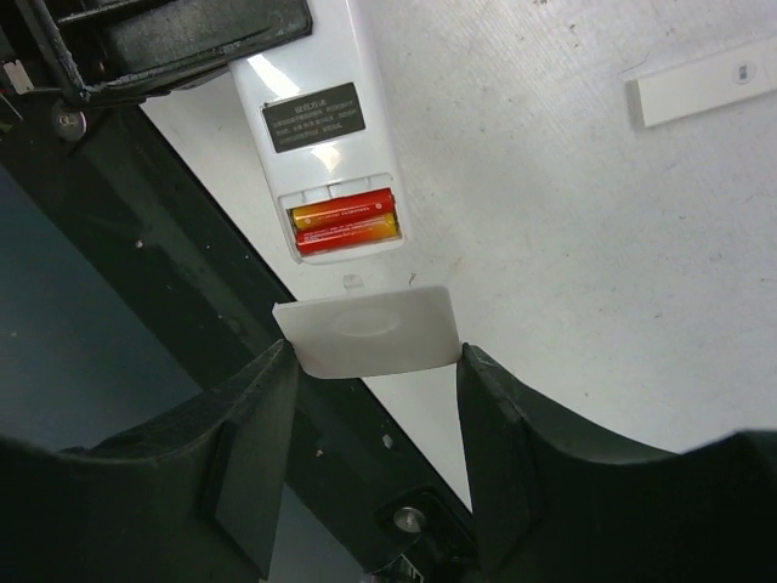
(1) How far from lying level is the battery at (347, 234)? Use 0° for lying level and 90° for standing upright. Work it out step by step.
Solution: Ends: right (397, 223); left (297, 246)
Axis, left to right (right, down, forward): (0.96, -0.19, -0.18)
Up: (-0.18, 0.35, -0.92)
Result: 4 degrees
